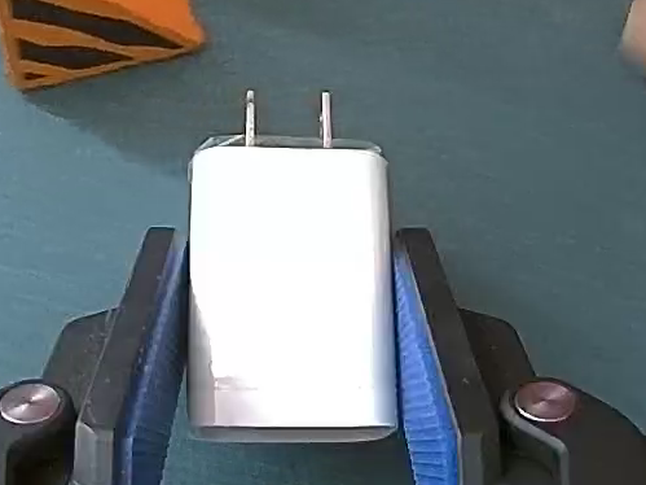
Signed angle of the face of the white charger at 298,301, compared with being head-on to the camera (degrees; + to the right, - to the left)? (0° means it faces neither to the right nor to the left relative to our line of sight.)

4

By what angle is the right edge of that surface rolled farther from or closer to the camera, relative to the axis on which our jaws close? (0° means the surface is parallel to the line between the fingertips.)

3 degrees farther.

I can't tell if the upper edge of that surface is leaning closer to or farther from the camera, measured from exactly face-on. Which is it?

Farther.

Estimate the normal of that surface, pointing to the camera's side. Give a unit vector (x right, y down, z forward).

(0.09, -0.27, -0.96)

